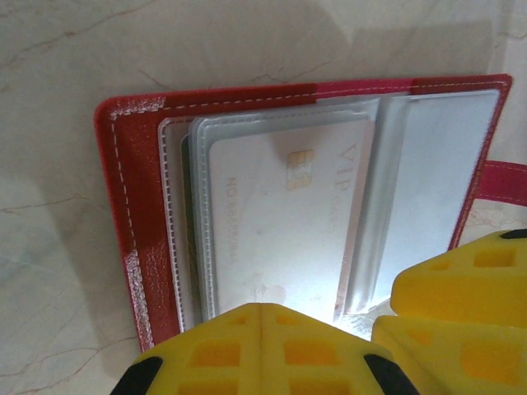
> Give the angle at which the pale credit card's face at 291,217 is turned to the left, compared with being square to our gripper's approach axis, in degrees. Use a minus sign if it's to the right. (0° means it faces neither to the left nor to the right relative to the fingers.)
-30
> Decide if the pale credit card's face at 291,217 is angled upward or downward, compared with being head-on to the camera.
Down
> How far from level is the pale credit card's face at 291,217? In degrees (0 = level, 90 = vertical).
2 degrees
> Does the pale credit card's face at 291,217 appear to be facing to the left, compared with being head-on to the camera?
No
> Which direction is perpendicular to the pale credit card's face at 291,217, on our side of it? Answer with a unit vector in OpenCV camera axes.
[0.52, 0.36, -0.78]
